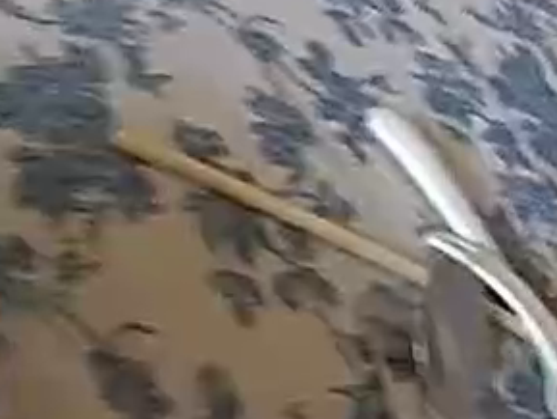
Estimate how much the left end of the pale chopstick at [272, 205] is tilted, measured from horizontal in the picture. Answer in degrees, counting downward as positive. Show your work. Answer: Ends: left [117, 136]; right [425, 277]
Result: -25
